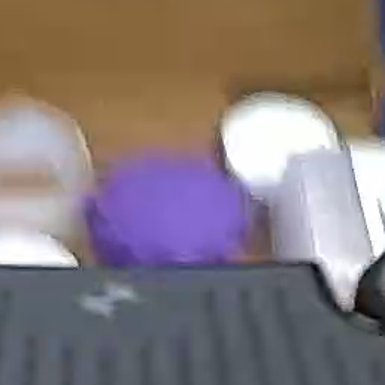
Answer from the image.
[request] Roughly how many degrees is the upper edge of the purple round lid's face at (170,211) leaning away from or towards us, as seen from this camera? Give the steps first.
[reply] Normal (right, down, forward): [0.08, -0.66, -0.74]
Result: away by 41°
